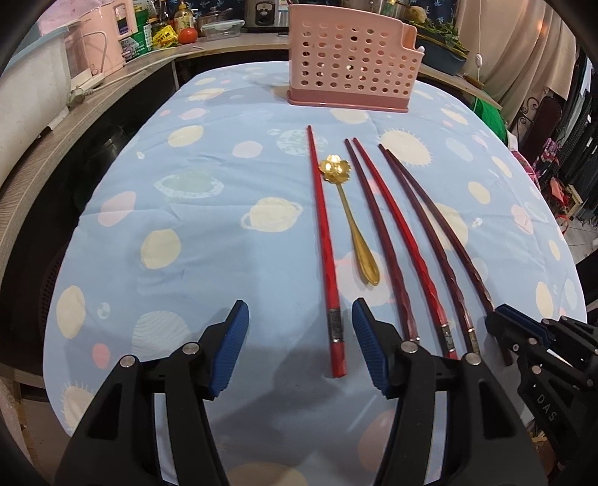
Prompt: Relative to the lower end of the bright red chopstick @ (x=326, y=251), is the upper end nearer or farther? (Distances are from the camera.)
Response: Farther.

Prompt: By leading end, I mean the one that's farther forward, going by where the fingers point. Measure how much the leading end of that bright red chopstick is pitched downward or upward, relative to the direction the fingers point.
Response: Upward by 43 degrees.

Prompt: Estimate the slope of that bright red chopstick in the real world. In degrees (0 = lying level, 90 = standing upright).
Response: 0 degrees.

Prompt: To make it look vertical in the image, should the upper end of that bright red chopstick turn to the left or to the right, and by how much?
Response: Turn it to the right by 7 degrees.

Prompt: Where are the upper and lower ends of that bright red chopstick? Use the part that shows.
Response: (x=308, y=125) and (x=339, y=377)

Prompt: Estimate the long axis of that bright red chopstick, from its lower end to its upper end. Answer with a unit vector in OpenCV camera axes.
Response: [-0.05, -0.85, 0.52]

